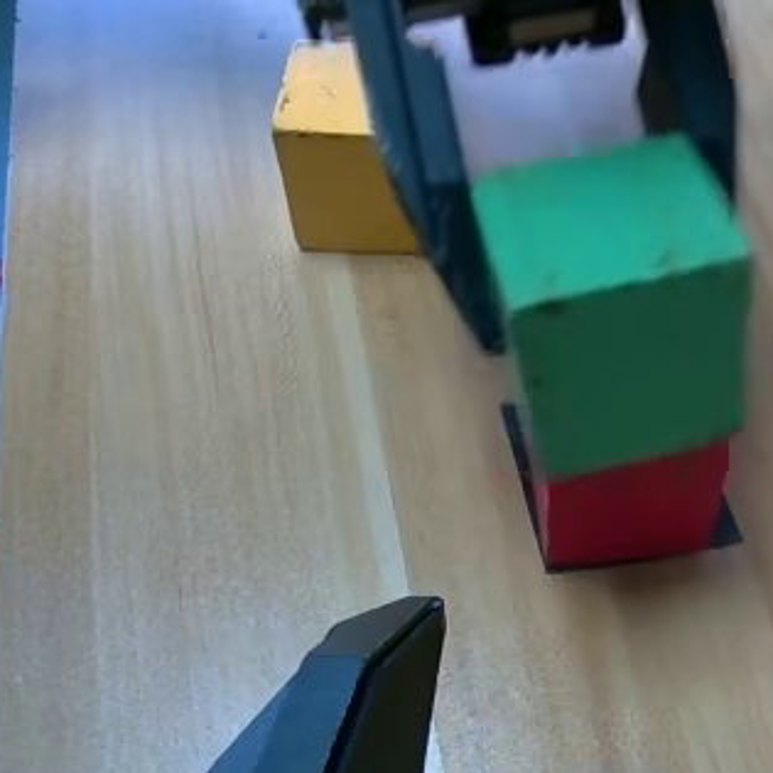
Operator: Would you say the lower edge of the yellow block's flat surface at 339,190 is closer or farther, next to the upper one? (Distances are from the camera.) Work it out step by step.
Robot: Normal (right, down, forward): (-0.13, 0.74, -0.66)
Result: farther
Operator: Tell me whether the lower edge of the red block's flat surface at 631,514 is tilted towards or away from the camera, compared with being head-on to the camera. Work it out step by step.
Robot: Normal (right, down, forward): (0.04, 0.70, -0.71)
Result: away
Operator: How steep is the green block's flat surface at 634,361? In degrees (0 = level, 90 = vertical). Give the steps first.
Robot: Normal (right, down, forward): (0.08, 0.61, -0.79)
Up: (-0.12, -0.67, -0.73)
Result: 81°
